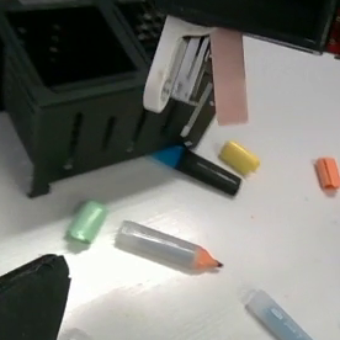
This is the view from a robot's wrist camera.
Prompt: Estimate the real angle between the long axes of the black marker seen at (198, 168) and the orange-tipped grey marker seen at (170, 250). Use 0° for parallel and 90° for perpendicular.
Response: 6 deg

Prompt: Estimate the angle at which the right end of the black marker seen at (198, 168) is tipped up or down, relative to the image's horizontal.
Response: Down by 26 deg

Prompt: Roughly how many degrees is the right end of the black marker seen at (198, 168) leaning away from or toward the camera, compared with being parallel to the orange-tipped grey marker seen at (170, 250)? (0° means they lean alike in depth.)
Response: Away by 1 deg

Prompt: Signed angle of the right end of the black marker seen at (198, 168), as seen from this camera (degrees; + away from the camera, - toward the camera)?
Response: 7

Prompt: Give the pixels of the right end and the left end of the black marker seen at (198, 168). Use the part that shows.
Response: (239, 188) and (157, 147)

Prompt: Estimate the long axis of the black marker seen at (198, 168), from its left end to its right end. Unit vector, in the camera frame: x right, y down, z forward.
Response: [0.90, 0.44, 0.07]

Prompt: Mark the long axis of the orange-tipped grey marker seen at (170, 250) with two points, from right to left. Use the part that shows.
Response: (221, 267) and (118, 232)

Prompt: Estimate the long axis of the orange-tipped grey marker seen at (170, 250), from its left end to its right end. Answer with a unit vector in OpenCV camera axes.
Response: [0.94, 0.34, 0.05]

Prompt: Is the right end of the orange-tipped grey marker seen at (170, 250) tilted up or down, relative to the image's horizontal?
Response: Down

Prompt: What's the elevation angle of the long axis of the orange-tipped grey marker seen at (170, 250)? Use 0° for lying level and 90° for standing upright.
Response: 3 deg

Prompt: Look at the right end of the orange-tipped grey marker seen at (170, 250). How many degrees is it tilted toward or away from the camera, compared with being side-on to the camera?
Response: Away by 6 deg

